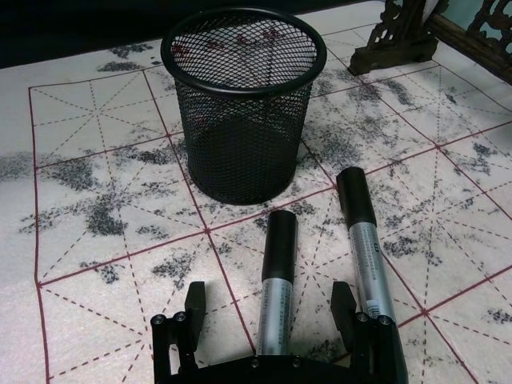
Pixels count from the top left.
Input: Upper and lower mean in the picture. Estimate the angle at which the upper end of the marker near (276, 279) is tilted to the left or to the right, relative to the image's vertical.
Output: 5° right.
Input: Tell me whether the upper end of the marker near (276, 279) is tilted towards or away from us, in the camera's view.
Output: Away.
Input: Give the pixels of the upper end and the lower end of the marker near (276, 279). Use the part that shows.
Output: (282, 210) and (270, 356)
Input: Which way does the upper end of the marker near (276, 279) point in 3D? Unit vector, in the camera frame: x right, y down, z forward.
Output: [0.11, -0.82, 0.55]
